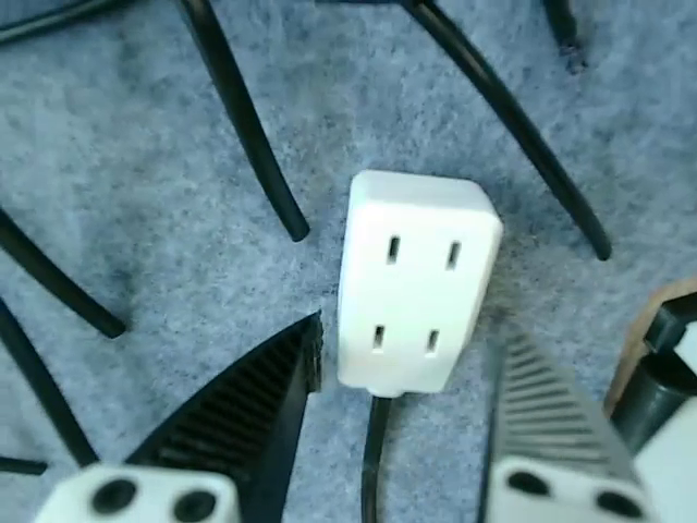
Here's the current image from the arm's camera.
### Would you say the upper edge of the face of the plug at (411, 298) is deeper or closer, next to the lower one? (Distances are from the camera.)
closer

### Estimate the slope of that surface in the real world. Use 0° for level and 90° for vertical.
3 deg

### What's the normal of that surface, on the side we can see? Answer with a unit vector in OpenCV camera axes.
(-0.03, 0.44, -0.90)

